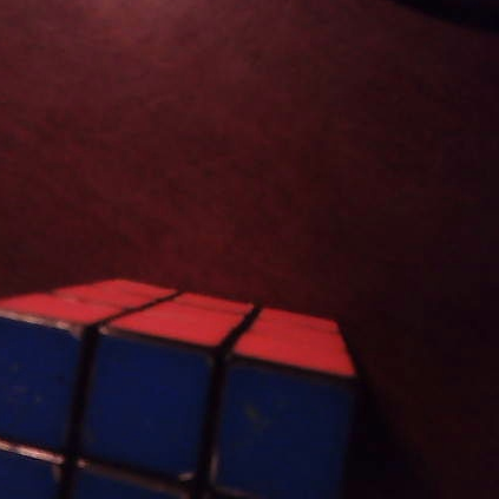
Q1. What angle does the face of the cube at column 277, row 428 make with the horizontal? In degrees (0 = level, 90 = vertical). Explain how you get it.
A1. Normal (right, down, forward): [-0.06, -0.03, -1.00]
Up: [-0.09, 0.02, -1.00]
Result: 3 degrees.

